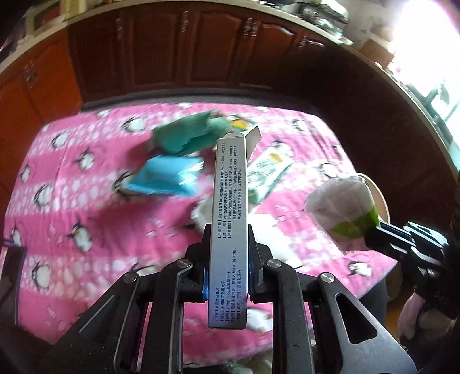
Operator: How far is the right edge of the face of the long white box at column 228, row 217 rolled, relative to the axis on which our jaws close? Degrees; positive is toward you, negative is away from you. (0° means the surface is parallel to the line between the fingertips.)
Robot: 8
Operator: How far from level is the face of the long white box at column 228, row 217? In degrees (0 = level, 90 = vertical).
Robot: 18°
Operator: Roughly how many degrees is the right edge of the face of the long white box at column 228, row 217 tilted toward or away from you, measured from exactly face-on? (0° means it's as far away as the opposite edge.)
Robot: 7° toward me
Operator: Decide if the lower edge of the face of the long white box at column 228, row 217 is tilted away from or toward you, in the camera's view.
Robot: Toward me
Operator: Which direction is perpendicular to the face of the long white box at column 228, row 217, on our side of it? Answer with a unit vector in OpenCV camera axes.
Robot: (-0.11, -0.46, -0.88)
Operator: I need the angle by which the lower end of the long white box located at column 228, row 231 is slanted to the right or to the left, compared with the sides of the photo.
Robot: 2° to the left
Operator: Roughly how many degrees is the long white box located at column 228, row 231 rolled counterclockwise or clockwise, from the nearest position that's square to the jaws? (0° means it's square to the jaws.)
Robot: 3° clockwise
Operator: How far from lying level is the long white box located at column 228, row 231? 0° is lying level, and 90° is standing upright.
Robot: 2°
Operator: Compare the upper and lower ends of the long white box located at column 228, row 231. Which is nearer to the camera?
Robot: The lower end
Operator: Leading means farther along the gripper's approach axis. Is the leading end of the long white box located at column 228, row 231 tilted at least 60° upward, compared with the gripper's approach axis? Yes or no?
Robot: No
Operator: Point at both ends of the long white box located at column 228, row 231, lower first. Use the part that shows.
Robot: column 224, row 329 and column 231, row 132
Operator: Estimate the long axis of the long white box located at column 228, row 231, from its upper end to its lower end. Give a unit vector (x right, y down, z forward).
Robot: (-0.03, 0.88, -0.47)
